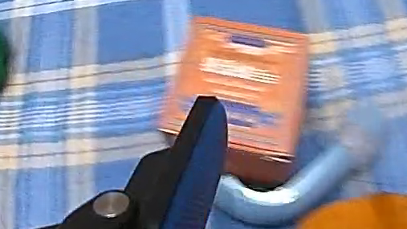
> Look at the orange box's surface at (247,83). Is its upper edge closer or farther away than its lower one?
farther away
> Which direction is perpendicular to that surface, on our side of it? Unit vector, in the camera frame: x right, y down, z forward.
x=-0.13, y=-0.39, z=-0.91
